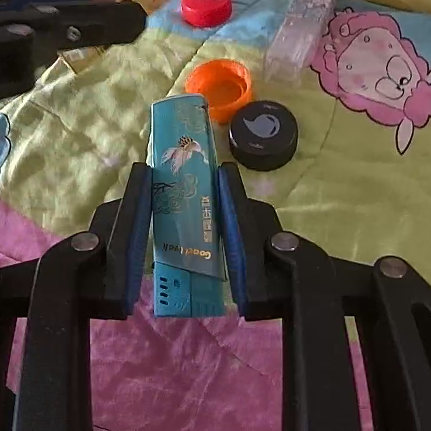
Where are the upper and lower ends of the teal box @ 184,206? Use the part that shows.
180,95 and 188,317

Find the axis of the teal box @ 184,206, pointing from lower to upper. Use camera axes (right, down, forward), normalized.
[-0.07, -0.97, 0.23]

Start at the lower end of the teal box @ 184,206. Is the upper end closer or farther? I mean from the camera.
Farther

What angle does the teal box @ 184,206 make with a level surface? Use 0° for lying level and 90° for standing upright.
5 degrees

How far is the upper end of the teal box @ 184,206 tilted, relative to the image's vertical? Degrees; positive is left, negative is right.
2

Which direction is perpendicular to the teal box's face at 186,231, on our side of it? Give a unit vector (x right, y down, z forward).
[-0.11, -0.22, -0.97]

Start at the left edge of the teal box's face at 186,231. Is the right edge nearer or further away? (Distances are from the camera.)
Nearer

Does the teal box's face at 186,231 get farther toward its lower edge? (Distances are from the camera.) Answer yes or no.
No

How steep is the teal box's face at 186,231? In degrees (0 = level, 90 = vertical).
6 degrees

